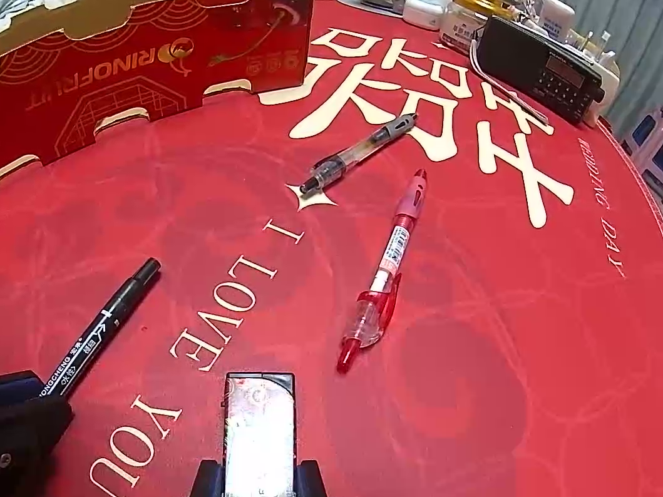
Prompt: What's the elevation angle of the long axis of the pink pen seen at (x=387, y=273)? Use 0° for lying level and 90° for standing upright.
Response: 3°

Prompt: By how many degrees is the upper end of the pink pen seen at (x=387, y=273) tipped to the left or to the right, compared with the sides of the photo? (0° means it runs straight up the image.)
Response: 20° to the right

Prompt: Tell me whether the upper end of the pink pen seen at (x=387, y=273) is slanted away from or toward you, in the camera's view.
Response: away from me

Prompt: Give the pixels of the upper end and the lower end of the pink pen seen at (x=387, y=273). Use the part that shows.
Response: (x=422, y=169) and (x=347, y=375)

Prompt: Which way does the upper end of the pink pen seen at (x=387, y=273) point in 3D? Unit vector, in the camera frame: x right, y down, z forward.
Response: (0.35, -0.69, 0.64)

